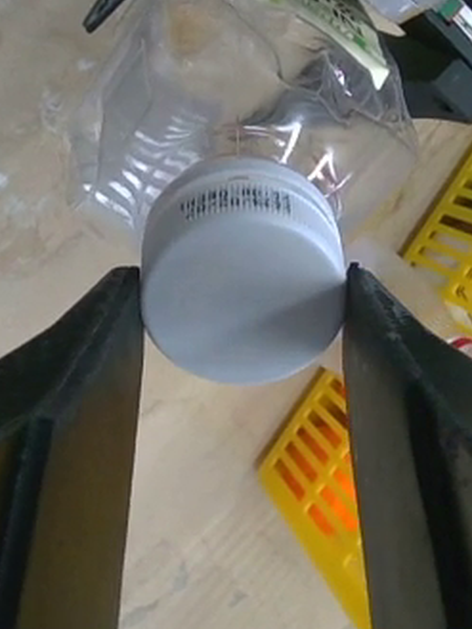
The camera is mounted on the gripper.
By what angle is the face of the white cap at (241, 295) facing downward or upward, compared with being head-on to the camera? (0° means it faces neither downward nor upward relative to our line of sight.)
Down by 32°

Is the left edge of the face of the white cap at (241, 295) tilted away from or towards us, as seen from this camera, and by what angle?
Towards by 2°

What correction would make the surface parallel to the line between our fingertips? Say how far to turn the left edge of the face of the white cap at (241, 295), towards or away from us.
Turn it away from us by 3°

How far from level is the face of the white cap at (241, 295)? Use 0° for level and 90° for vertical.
30°

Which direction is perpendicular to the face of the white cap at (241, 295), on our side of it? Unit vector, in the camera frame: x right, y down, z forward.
(0.03, 0.56, -0.83)

